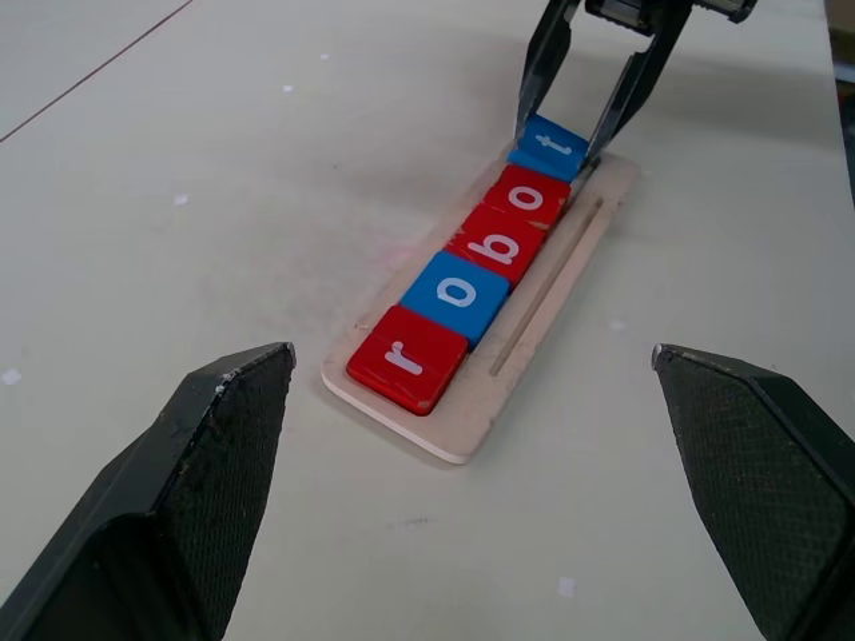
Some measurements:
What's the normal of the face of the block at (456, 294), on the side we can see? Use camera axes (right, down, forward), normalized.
x=0.07, y=-0.56, z=-0.82
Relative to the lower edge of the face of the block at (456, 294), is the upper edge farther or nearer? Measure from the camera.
Farther.
